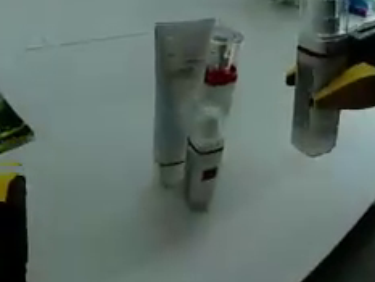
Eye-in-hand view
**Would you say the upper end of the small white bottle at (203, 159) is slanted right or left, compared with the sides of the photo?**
right

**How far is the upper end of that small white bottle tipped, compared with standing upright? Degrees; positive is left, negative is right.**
1

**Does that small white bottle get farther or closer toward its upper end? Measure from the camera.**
closer

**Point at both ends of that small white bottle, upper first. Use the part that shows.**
(212, 107) and (195, 210)

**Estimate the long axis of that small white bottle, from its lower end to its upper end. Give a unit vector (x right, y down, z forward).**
(0.11, -0.81, -0.57)

